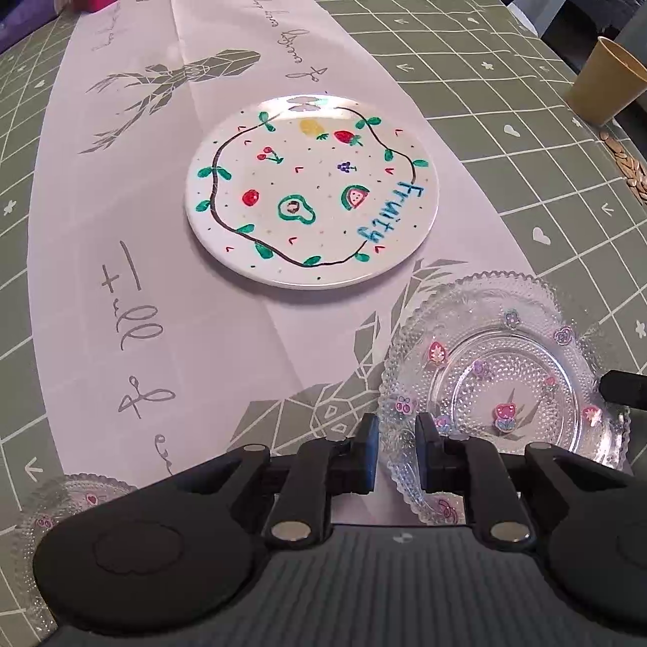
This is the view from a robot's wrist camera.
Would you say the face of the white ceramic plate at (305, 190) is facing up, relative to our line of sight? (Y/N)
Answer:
Y
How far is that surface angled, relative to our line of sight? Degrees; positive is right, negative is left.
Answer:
3
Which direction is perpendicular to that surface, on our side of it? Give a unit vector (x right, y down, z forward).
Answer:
x=0.06, y=-0.31, z=-0.95
